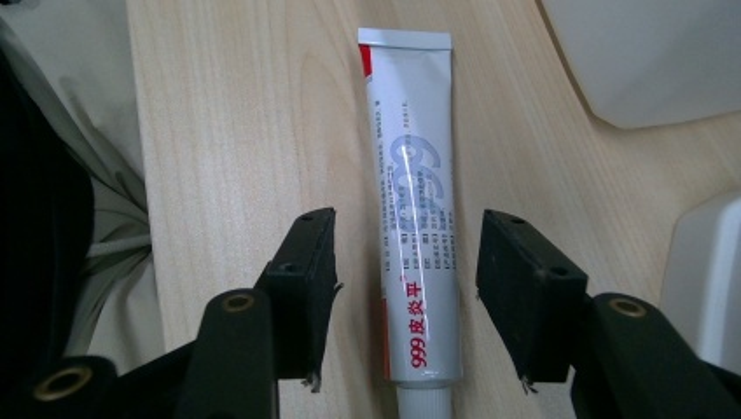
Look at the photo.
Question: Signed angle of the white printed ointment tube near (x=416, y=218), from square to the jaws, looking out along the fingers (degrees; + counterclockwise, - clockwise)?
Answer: 1

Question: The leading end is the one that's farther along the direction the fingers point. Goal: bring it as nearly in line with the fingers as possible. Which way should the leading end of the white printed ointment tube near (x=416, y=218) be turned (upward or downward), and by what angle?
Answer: Turn it down by 52 degrees

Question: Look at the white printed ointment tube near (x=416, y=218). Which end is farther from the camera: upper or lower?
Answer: Upper

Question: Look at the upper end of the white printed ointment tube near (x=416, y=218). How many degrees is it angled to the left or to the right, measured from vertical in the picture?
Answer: Left by 3 degrees

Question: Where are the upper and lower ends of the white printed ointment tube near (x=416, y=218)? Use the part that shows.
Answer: (x=406, y=23) and (x=426, y=418)

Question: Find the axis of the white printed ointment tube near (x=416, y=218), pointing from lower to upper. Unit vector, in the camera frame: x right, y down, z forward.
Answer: (-0.01, -0.94, 0.35)

